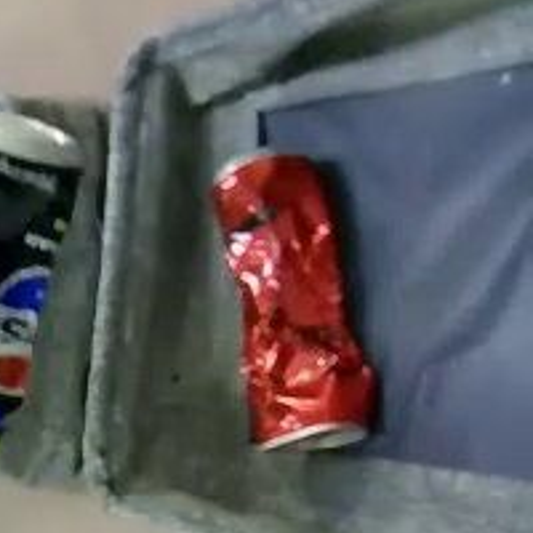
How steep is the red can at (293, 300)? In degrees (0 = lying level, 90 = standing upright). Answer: 2 degrees
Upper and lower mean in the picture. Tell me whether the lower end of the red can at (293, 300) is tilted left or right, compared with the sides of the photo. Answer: Right
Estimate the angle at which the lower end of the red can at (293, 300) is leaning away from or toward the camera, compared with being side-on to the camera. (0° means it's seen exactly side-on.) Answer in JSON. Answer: {"direction": "toward", "degrees": 12}
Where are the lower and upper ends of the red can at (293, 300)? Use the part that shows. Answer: (314, 450) and (263, 152)
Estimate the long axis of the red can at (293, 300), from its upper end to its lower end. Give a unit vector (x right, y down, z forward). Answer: x=0.18, y=0.96, z=-0.23
